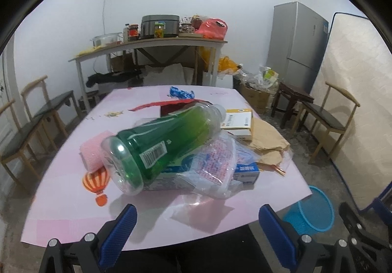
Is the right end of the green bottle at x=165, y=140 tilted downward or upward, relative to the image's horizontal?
upward
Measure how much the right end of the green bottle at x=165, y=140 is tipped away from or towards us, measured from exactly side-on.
42° away from us
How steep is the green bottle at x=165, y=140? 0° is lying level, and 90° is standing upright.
3°
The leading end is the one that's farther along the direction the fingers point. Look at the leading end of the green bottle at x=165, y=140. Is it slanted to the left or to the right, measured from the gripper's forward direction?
to the right
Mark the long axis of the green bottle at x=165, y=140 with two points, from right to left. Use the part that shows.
x=225, y=110 and x=109, y=174
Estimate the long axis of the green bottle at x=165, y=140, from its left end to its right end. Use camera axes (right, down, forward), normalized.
x=0.61, y=-0.37, z=0.70
